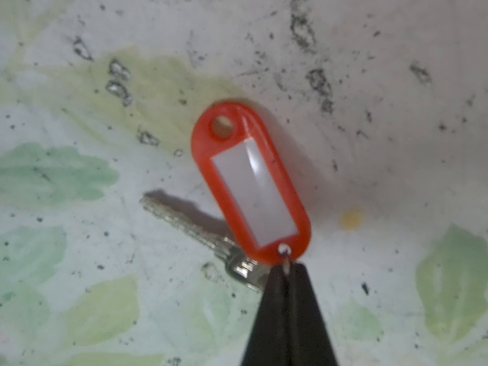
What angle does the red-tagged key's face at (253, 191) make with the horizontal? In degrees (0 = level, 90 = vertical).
7°.
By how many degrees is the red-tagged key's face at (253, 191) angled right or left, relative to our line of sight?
Left by 6°.
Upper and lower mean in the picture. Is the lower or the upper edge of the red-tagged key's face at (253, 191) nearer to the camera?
Upper.
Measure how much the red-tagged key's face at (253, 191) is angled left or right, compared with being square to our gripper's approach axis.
Left by 1°.
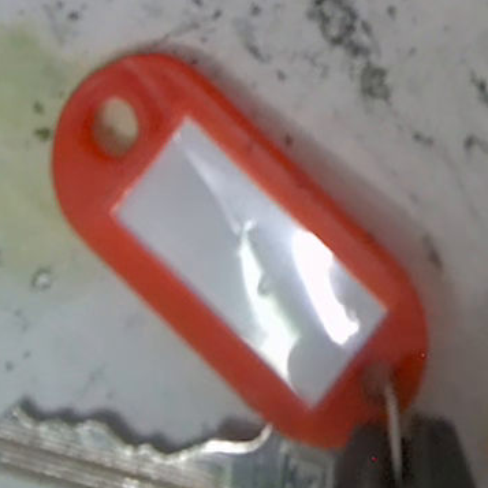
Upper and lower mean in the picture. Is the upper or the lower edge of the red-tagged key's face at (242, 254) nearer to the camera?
Upper.
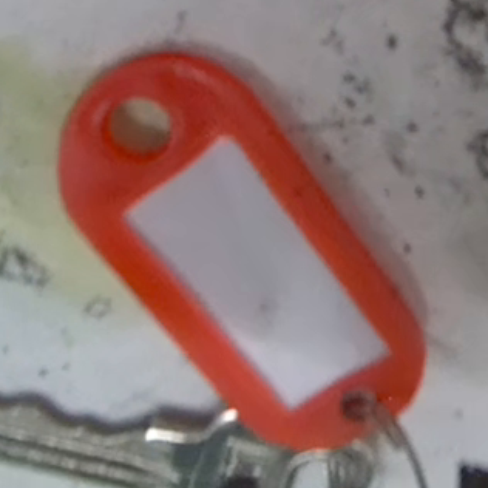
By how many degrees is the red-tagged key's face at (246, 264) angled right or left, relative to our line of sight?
Left by 4°.
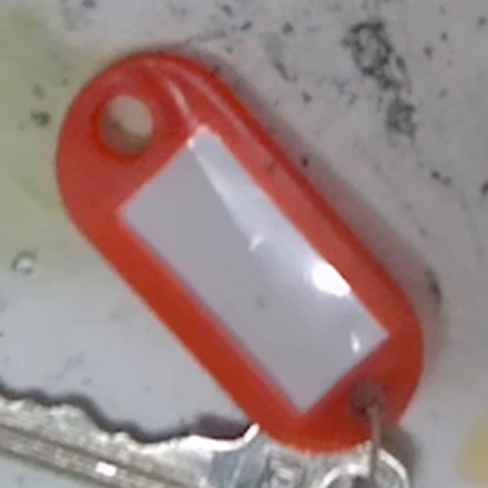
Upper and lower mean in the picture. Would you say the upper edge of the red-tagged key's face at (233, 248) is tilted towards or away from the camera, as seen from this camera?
Towards.
